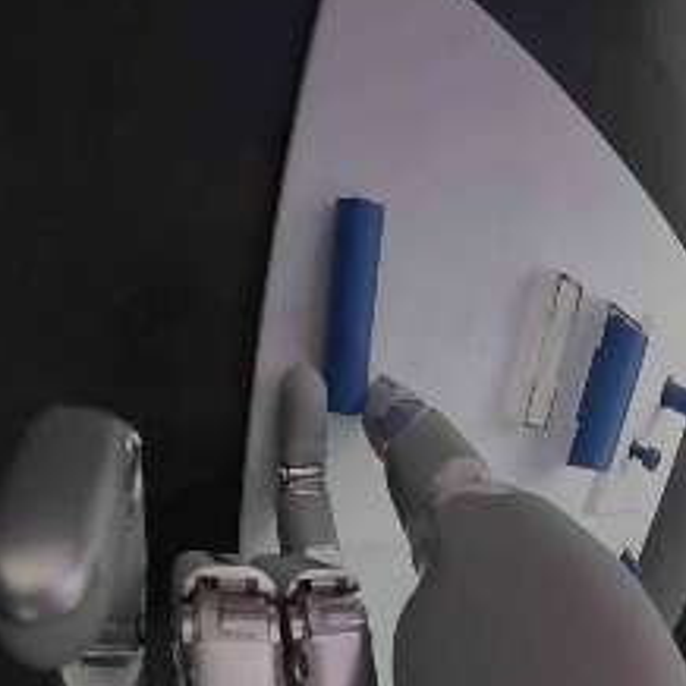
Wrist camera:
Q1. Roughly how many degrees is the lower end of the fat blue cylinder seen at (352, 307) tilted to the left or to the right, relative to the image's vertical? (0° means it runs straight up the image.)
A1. left by 5 degrees

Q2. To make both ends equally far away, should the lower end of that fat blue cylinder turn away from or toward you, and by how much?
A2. turn it toward me by 4 degrees

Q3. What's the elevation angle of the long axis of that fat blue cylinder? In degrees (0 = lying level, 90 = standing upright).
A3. 1 degree

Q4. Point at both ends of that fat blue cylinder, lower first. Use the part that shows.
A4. (343, 414) and (362, 199)

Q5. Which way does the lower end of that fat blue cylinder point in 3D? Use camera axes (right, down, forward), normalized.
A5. x=-0.10, y=0.99, z=0.13

